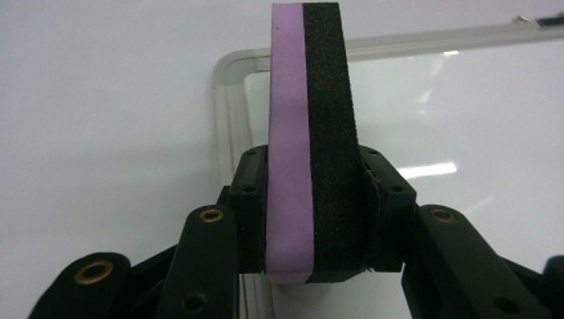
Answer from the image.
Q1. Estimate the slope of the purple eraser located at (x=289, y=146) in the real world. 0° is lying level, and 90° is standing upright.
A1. 6 degrees

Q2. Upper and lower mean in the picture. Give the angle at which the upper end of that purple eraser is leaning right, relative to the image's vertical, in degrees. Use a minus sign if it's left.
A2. 0

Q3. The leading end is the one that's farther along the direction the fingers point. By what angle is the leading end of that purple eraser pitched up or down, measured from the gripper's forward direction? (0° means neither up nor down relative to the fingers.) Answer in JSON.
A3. {"direction": "up", "degrees": 52}

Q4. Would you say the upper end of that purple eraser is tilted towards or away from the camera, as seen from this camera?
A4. Away

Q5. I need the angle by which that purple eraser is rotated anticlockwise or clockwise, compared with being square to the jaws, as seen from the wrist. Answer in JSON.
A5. {"direction": "none", "degrees": 0}

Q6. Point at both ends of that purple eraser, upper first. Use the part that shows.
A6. (x=288, y=4) and (x=289, y=283)

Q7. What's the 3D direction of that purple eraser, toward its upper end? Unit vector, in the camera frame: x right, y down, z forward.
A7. (0.01, -0.94, 0.35)

